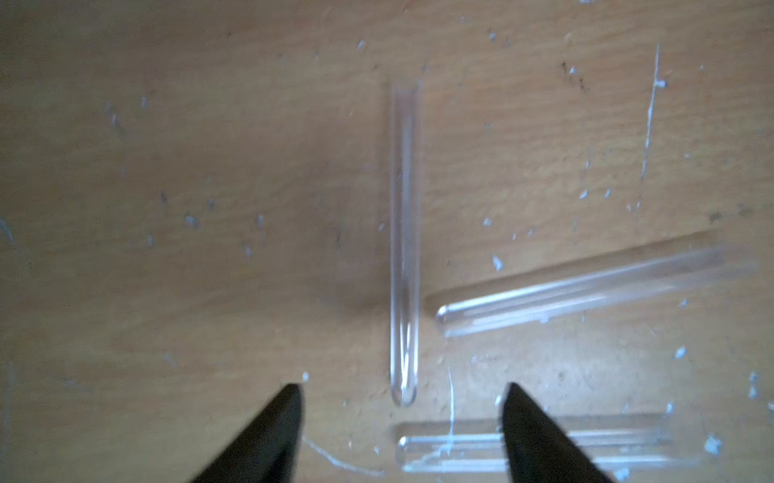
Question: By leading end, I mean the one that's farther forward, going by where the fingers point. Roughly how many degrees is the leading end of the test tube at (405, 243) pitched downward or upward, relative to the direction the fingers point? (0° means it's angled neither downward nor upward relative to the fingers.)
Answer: 68° up.

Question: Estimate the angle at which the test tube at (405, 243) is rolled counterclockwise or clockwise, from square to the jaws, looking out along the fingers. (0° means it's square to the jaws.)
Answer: 1° CW.

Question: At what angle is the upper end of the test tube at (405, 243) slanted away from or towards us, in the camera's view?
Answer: 6° towards.

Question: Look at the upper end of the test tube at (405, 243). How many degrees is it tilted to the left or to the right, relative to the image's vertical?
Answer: 1° right.

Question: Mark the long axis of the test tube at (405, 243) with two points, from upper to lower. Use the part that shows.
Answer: (407, 80) and (404, 406)

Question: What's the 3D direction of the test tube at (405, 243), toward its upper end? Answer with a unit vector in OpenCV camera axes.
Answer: x=0.01, y=-1.00, z=-0.07

